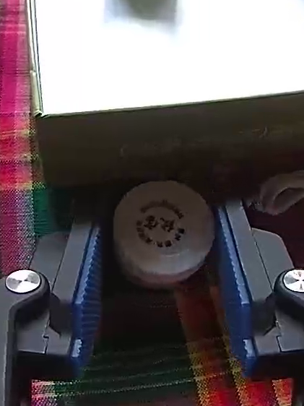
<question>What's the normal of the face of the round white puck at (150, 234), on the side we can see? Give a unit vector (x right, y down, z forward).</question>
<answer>x=0.00, y=-0.36, z=-0.93</answer>
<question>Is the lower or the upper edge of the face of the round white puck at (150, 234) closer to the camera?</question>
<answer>lower</answer>
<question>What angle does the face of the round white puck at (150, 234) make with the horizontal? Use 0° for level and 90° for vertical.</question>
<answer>8 degrees</answer>
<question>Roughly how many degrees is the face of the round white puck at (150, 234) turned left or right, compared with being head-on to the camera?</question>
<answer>0 degrees</answer>
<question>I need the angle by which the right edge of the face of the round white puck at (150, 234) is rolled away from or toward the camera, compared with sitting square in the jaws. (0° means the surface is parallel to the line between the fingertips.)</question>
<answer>0 degrees</answer>
